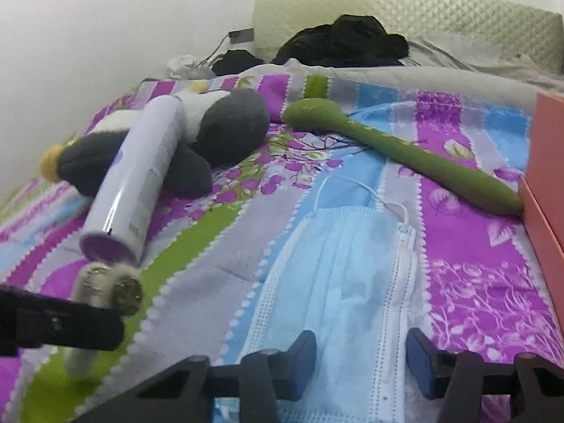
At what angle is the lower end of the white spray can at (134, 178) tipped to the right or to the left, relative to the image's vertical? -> 23° left
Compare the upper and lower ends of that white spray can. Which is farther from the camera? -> upper
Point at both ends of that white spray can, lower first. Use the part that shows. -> (103, 265) and (175, 96)
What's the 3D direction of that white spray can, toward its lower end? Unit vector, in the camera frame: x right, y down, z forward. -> [-0.01, 0.76, -0.65]
